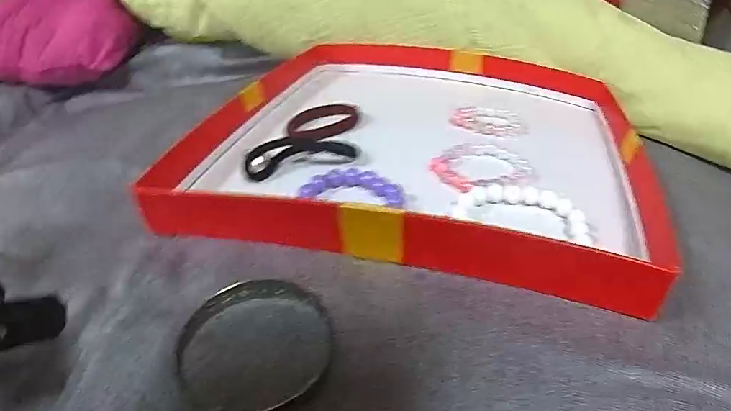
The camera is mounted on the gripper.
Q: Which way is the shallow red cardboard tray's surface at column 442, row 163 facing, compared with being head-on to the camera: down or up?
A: up
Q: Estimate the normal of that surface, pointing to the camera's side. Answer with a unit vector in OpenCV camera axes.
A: [-0.05, -0.83, -0.55]
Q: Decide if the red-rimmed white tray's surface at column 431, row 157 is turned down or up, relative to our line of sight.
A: up
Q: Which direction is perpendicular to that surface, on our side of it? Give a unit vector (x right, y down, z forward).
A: [-0.05, -0.83, -0.55]
